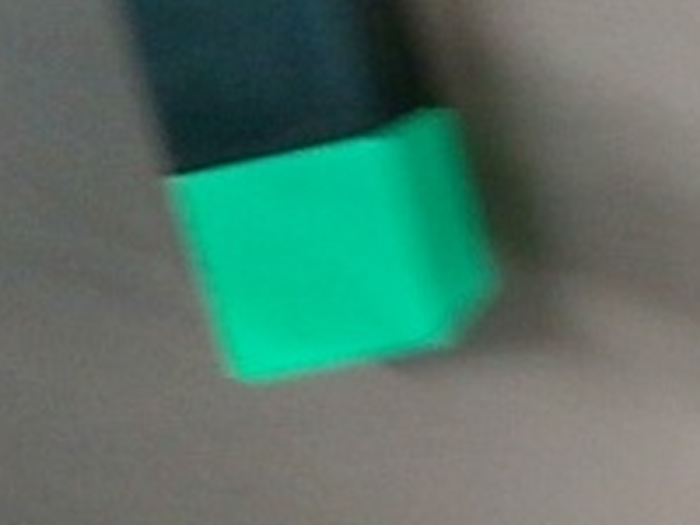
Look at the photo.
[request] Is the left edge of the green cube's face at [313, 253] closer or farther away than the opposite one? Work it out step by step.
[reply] Normal (right, down, forward): (-0.33, 0.22, -0.92)
Result: Farther away.
